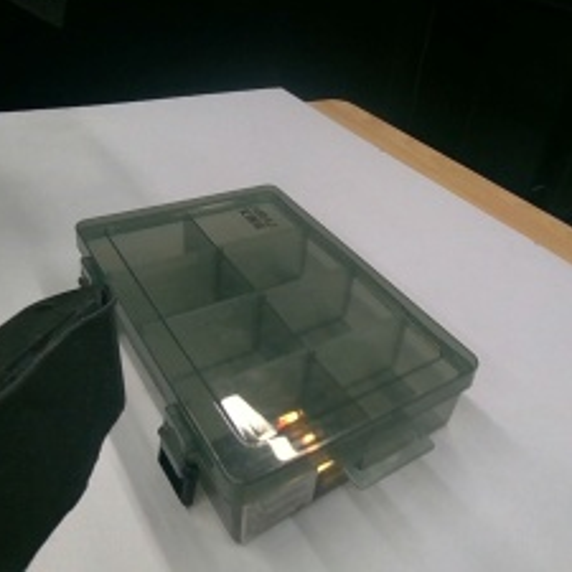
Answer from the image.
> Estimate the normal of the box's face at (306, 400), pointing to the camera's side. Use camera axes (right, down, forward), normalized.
(0.10, -0.82, -0.56)
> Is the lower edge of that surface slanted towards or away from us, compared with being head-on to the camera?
Towards us
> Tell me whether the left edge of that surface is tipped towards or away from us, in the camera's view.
Towards us
